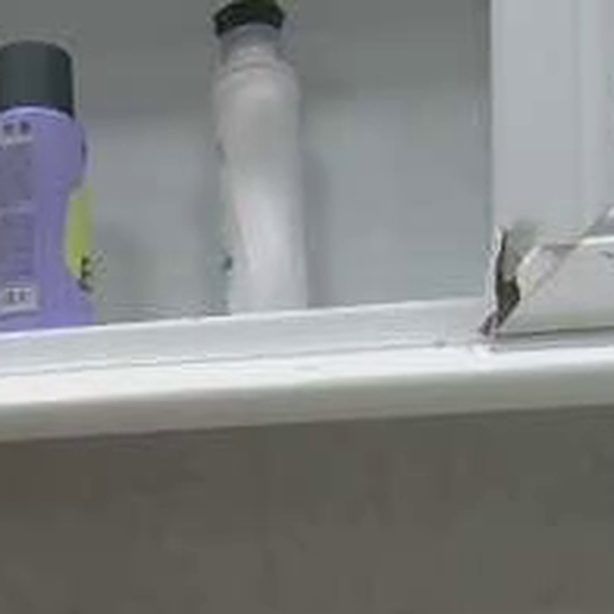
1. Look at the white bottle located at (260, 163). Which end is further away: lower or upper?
the upper end
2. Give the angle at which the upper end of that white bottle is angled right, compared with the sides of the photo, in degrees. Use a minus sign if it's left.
-4
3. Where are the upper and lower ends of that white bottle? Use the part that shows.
(249, 0) and (270, 311)
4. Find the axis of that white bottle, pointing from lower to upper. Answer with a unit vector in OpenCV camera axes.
[-0.08, -0.95, 0.30]
